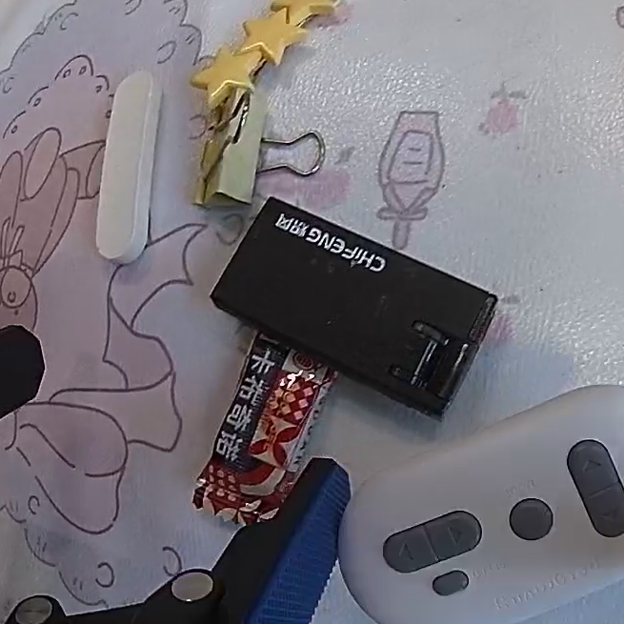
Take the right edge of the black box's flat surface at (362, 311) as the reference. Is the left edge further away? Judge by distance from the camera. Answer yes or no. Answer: yes
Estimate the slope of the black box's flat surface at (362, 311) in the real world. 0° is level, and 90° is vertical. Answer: 2°
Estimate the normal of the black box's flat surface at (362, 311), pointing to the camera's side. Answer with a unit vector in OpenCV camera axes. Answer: (-0.31, -0.17, -0.94)
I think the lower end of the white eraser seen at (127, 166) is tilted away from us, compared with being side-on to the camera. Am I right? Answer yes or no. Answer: no
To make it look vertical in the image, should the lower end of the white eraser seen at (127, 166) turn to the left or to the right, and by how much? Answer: turn it 6° right
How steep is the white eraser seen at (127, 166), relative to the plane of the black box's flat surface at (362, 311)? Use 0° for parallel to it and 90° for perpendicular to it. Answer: 2°
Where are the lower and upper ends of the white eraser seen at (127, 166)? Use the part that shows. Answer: (121, 262) and (141, 71)
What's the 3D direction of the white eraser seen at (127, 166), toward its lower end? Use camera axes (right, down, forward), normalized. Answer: (0.06, 0.98, -0.17)
